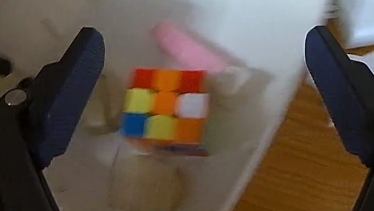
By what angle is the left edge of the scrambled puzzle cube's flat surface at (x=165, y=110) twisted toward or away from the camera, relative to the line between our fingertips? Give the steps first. Normal (right, down, forward): (-0.16, -0.34, -0.93)
Line between the fingertips: (1.00, 0.02, -0.05)
Result: away by 6 degrees
